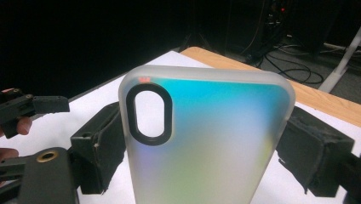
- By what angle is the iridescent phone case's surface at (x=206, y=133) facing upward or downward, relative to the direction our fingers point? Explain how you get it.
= Normal (right, down, forward): (-0.01, 0.46, -0.89)
Fingers: (-0.01, -0.31, 0.95)
Result: 10° down
